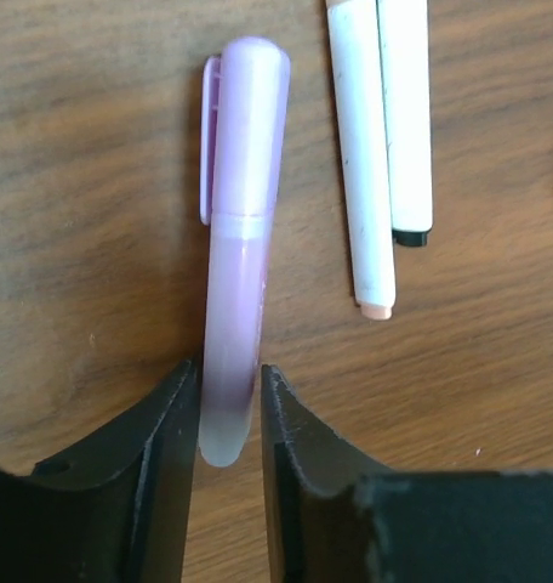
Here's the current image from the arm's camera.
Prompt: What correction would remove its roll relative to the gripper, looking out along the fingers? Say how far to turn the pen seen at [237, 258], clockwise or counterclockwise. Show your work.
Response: Ends: upper [251, 36]; lower [224, 466]
Axis, lower to upper (right, down, forward): (0.09, -0.94, -0.32)
Fingers: (-0.04, -0.74, 0.67)
Result: turn it 4 deg counterclockwise

